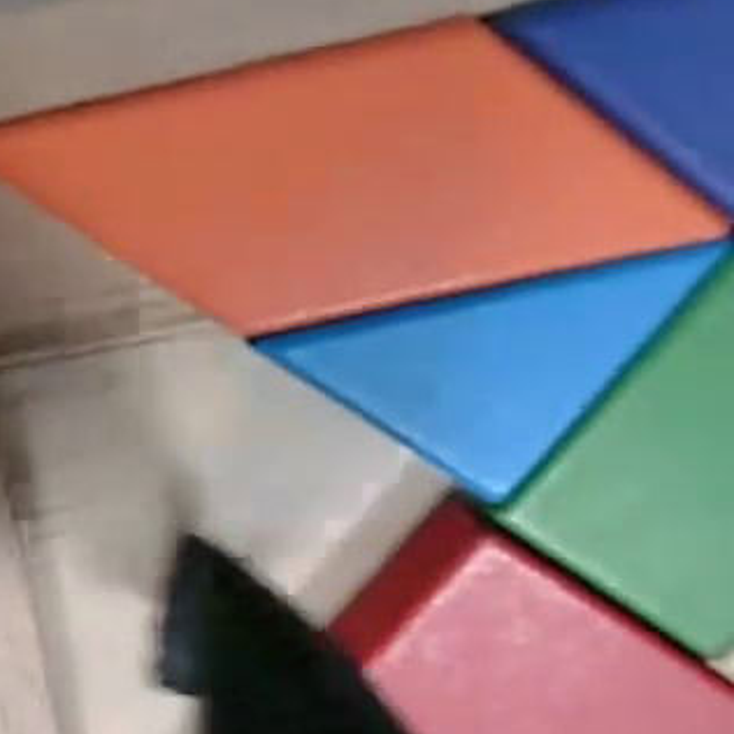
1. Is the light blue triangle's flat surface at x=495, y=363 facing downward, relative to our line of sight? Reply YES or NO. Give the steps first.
Normal (right, down, forward): (0.31, 0.31, -0.90)
Result: YES
